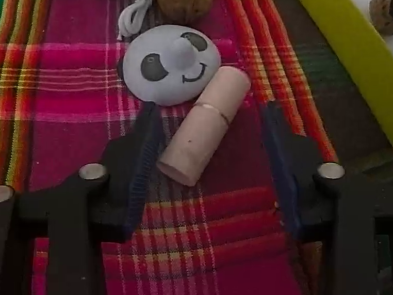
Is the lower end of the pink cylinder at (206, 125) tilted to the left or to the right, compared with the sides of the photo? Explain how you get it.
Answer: Ends: lower (172, 179); upper (239, 69)
Result: left
